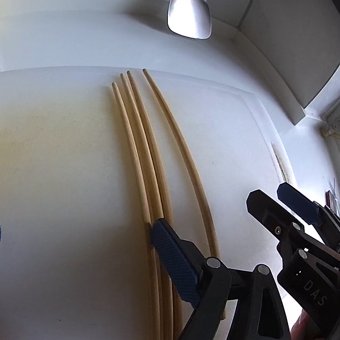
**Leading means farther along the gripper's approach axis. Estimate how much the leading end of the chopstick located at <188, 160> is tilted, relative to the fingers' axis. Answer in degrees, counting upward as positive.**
51

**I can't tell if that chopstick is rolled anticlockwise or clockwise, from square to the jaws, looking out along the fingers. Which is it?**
anticlockwise

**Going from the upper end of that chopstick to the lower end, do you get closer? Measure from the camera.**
yep

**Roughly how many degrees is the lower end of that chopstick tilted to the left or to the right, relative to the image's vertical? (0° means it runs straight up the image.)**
21° to the right

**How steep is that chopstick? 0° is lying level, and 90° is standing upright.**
1°

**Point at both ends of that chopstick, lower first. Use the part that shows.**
<216, 258> and <143, 69>

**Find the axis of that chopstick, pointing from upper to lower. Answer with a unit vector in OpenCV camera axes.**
(0.33, 0.91, -0.25)

